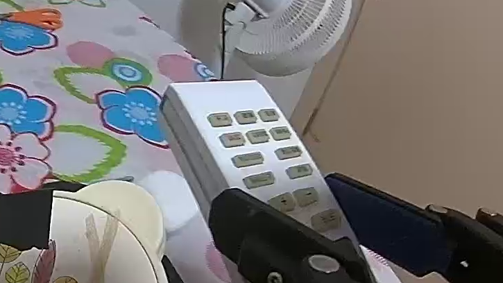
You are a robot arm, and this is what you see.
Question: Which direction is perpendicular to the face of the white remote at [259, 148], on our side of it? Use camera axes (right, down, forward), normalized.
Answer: (0.46, -0.62, -0.63)

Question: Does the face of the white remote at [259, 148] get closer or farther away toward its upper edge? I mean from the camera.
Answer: Farther away.

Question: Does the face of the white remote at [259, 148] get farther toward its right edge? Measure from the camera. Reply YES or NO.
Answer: YES

